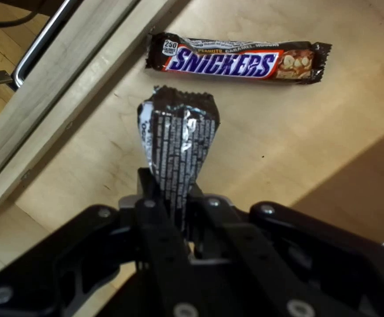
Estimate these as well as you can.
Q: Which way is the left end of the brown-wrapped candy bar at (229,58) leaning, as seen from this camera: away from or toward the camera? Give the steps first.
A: Ends: left (147,52); right (325,65)
Axis, right to left (right, down, forward): [-0.98, -0.09, -0.19]
Result: Toward the camera.
